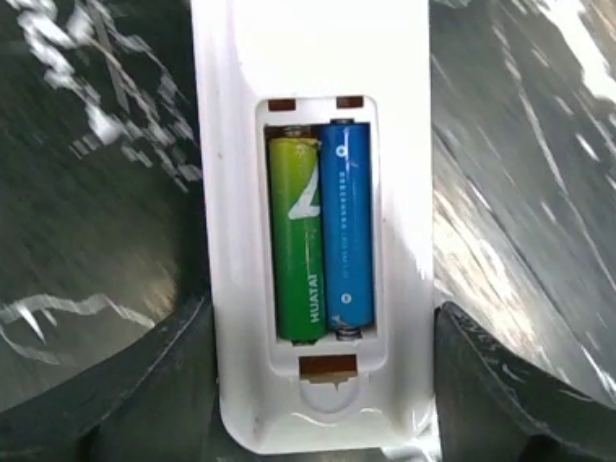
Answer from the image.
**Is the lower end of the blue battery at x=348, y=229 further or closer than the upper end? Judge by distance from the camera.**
further

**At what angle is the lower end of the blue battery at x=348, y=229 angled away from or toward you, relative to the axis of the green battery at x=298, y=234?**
0 degrees

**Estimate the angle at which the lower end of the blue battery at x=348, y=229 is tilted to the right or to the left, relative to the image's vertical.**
to the right by 2 degrees

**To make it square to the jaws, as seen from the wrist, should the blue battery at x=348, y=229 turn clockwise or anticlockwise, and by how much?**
turn it clockwise by 4 degrees

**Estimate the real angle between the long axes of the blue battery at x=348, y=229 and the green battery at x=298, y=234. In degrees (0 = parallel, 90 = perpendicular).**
1 degree

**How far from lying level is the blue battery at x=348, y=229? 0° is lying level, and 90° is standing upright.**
0 degrees

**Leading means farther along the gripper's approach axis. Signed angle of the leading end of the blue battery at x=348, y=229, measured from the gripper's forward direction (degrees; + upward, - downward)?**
49

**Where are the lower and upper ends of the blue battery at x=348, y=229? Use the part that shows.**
x=353, y=336 and x=344, y=122

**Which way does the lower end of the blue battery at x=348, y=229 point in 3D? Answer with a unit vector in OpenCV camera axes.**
[0.05, 0.99, 0.15]

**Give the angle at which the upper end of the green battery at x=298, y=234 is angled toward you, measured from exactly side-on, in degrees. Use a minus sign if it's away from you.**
9

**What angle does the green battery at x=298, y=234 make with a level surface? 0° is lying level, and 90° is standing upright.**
0 degrees

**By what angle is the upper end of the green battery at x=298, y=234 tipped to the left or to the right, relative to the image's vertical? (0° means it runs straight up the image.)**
to the left by 3 degrees

